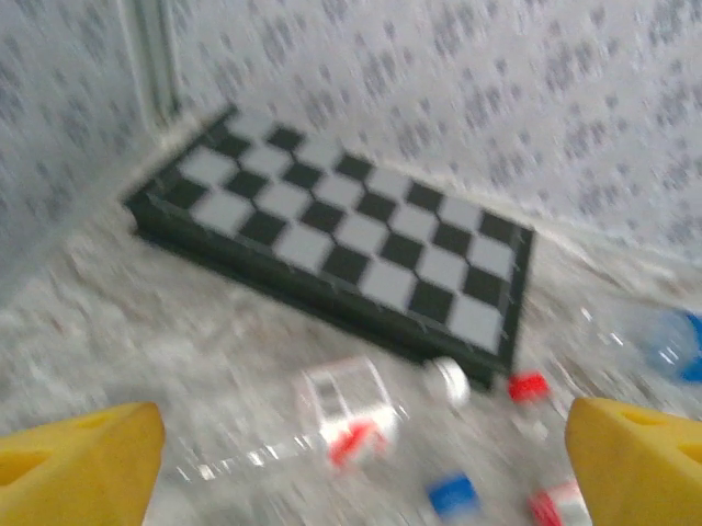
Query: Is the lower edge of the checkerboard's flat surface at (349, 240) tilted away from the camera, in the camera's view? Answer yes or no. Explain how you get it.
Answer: Normal (right, down, forward): x=0.18, y=-0.59, z=-0.79
Result: no
